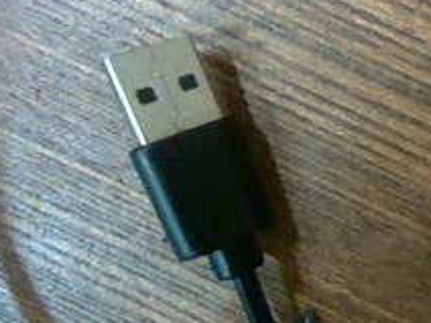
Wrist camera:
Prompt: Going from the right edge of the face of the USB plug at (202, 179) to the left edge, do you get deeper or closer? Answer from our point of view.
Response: closer

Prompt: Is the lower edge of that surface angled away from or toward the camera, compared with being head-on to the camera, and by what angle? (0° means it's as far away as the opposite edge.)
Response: 5° toward the camera

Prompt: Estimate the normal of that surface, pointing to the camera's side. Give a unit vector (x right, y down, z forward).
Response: [0.25, -0.12, -0.96]

